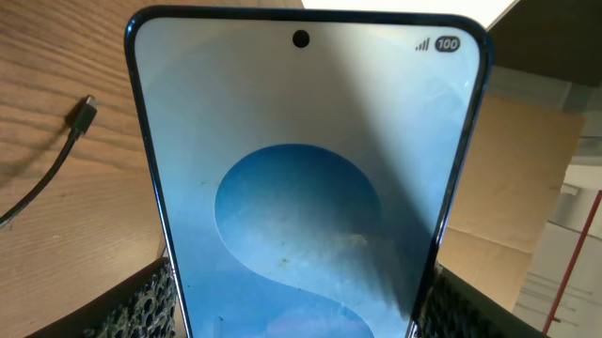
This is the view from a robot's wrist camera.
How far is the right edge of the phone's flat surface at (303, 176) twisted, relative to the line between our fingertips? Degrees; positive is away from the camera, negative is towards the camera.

-2

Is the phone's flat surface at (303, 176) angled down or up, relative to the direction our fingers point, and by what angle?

4 degrees up.

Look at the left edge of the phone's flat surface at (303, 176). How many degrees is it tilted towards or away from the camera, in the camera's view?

3 degrees away.

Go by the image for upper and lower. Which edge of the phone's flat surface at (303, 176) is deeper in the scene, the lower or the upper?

Lower.

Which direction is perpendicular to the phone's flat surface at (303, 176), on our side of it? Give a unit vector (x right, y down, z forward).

x=-0.05, y=0.37, z=-0.93

